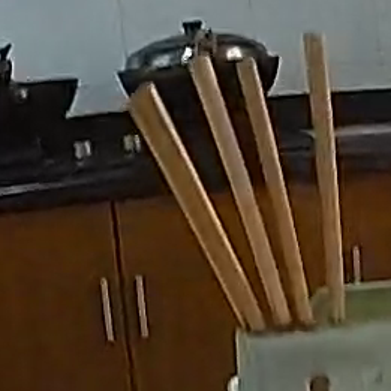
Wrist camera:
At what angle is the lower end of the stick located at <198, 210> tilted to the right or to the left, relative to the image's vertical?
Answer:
26° to the right.
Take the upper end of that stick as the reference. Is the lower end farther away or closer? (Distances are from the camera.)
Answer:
Farther away.
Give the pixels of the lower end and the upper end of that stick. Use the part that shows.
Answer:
<257, 332> and <136, 89>
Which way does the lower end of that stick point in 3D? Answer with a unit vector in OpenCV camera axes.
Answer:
(0.40, 0.82, 0.41)
